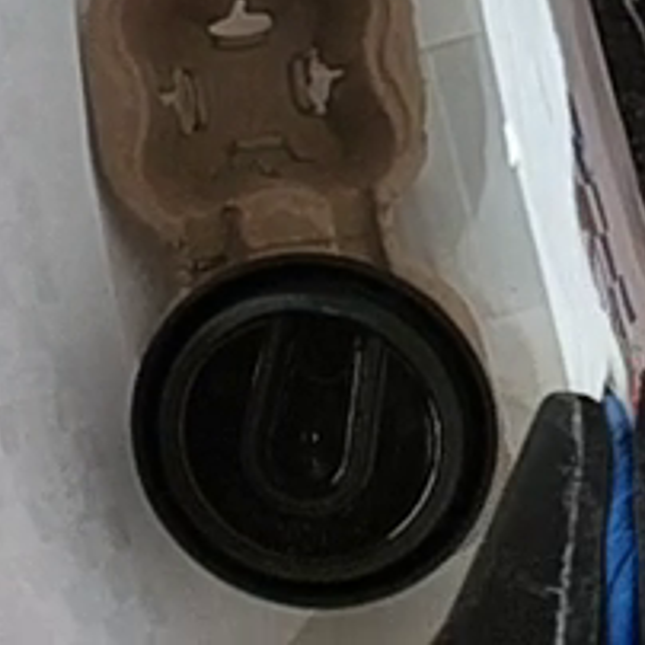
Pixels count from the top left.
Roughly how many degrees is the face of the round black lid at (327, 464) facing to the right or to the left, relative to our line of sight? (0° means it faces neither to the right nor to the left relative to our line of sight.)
11° left.
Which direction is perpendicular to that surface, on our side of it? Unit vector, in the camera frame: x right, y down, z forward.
x=-0.20, y=0.06, z=-0.98
